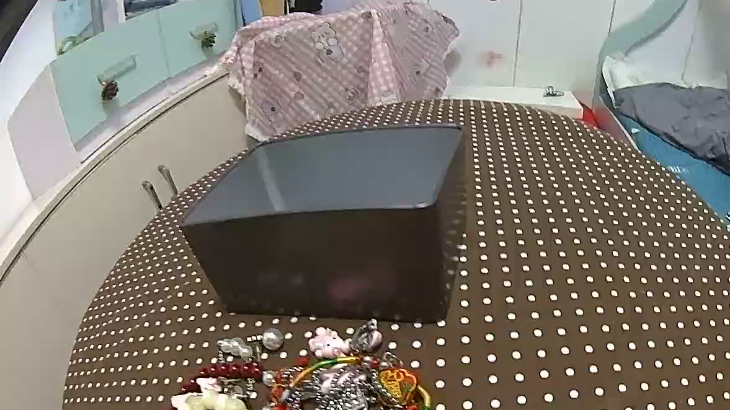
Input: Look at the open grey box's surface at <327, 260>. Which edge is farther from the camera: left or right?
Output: Left.
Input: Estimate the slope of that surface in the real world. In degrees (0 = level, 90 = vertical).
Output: 90 degrees.
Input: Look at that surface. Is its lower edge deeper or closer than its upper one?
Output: Deeper.
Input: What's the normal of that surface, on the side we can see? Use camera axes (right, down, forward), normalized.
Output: (-0.29, 0.54, -0.79)
